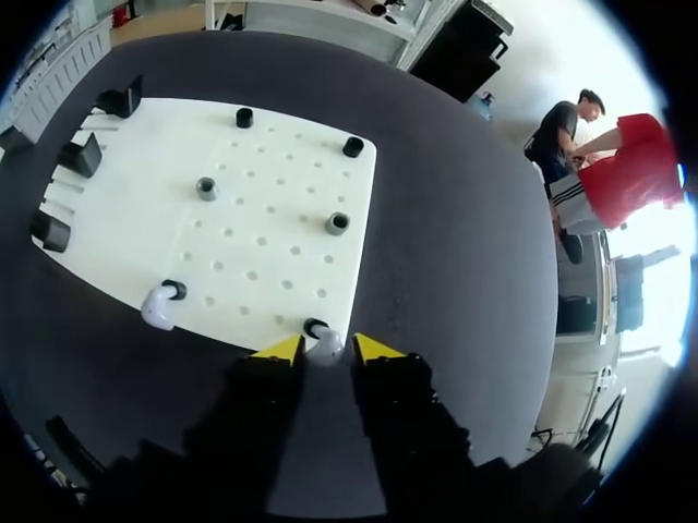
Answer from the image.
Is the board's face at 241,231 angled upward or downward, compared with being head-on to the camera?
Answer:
up
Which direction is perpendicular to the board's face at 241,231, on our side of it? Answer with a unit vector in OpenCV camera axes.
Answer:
[0.34, -0.17, -0.92]
